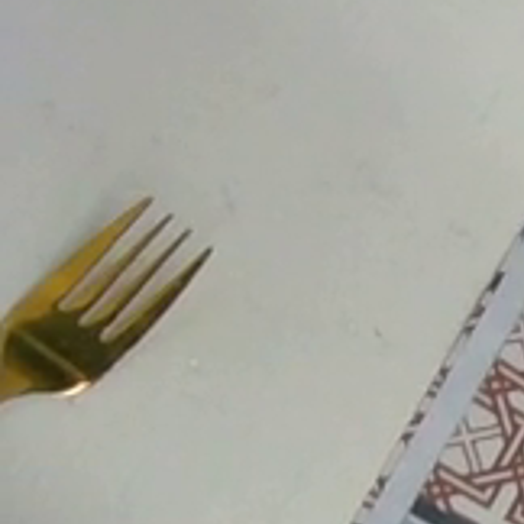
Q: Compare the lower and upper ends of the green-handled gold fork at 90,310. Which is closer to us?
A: Lower.
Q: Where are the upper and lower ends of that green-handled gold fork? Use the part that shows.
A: 174,220 and 3,403
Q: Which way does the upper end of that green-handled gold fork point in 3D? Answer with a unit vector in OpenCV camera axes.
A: x=0.60, y=-0.75, z=0.28
